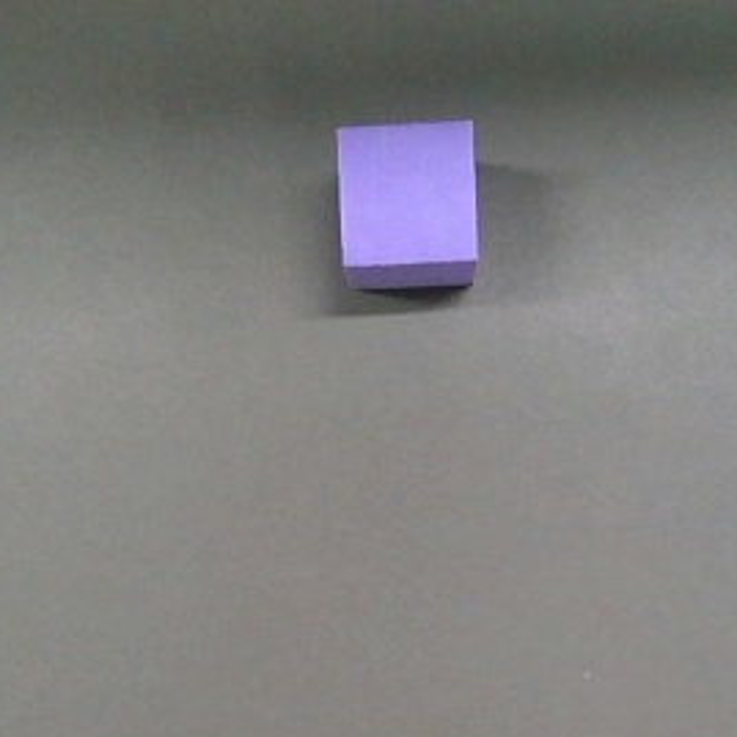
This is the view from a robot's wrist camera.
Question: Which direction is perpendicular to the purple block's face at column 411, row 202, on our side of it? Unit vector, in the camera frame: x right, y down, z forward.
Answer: x=-0.09, y=-0.09, z=-0.99

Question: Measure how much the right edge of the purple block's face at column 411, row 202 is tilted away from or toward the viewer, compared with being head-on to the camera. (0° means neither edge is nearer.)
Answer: Toward by 3°

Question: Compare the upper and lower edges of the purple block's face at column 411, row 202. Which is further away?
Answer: Upper

